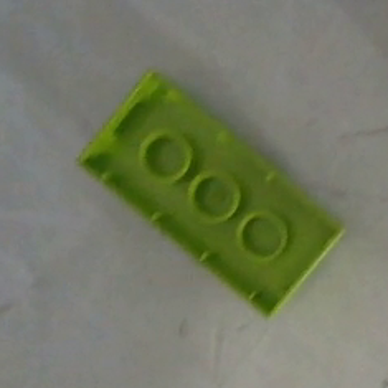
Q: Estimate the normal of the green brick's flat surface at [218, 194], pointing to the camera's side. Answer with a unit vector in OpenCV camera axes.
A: [-0.33, -0.01, -0.94]
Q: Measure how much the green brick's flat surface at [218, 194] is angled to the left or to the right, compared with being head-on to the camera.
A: left by 17°
